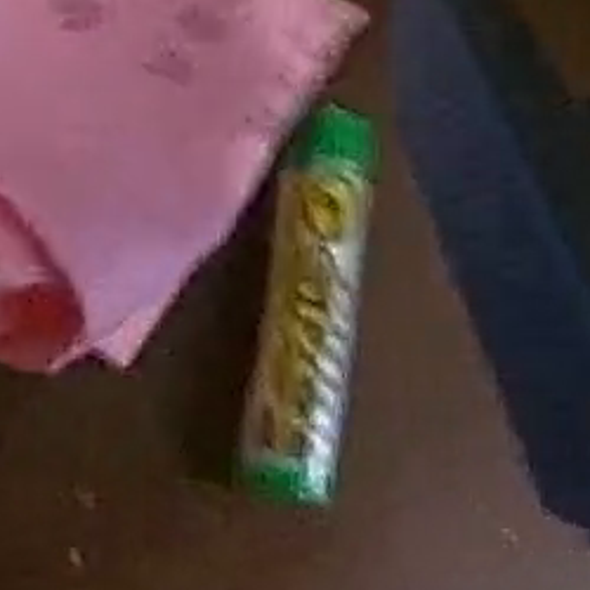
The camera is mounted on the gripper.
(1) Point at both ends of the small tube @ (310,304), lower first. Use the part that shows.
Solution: (281,504) and (335,102)
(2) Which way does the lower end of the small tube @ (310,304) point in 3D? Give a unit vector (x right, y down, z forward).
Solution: x=-0.11, y=0.99, z=-0.12
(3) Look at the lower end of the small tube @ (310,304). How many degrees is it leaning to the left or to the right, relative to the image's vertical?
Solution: 8 degrees to the left
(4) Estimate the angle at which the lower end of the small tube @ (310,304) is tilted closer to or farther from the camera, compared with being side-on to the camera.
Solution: 7 degrees closer to the camera
